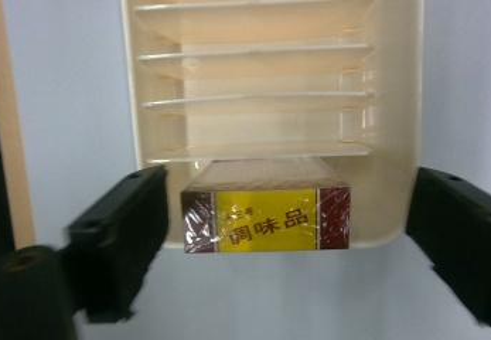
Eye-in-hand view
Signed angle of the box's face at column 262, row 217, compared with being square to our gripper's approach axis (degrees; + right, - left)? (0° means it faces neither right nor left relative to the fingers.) 0
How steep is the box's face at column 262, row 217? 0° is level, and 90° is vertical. 3 degrees
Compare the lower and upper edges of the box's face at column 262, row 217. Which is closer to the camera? upper
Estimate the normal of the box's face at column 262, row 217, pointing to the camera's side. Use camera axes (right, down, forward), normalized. x=-0.03, y=0.18, z=-0.98
